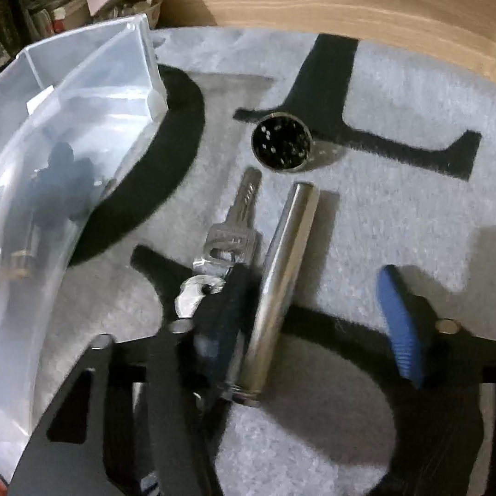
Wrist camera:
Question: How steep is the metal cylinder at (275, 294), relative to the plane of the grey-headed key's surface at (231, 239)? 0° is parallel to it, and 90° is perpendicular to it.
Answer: 6°

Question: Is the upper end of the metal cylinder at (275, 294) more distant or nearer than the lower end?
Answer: more distant

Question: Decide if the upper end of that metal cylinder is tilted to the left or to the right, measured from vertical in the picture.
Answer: right

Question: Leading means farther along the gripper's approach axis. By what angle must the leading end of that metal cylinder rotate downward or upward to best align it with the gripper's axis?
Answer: turn it 40° down

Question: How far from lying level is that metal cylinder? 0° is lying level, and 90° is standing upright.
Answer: 1°

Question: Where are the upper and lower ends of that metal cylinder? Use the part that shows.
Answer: (306, 182) and (246, 404)

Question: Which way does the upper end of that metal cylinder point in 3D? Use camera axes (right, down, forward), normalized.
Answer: (0.31, -0.88, 0.37)

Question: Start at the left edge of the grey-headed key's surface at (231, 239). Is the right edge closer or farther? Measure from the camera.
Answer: closer

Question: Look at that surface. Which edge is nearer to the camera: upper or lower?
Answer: lower

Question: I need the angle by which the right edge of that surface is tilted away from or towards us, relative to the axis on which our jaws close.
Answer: 3° away

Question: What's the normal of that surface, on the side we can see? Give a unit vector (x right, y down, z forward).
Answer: (-0.14, -0.52, -0.84)

